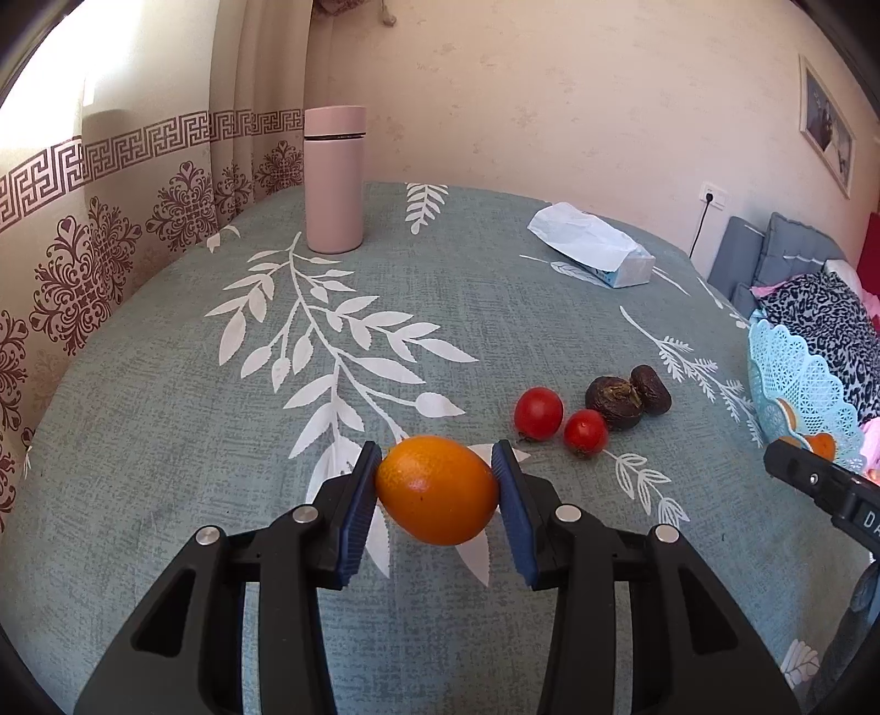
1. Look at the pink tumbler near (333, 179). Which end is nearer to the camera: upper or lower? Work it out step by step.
Ends: upper (332, 106); lower (338, 253)
Axis, lower to upper (right, down, forward): (0.08, -0.73, -0.68)
Result: the upper end
